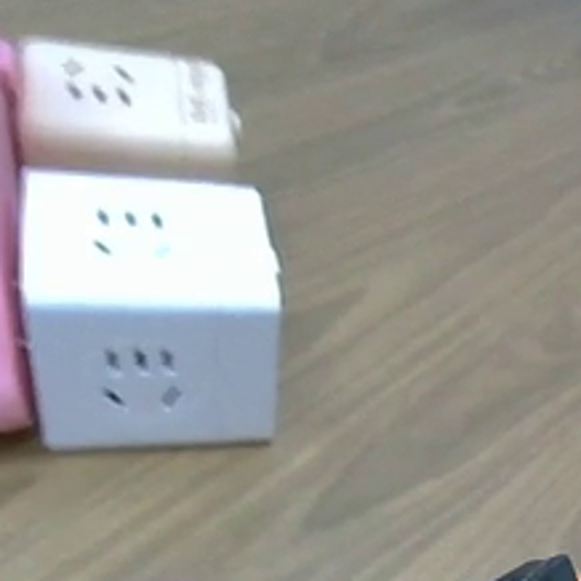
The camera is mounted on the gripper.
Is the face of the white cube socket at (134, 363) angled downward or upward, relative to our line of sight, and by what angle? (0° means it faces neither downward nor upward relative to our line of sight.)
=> down by 40°
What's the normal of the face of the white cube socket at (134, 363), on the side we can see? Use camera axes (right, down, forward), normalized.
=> (0.12, 0.60, -0.79)
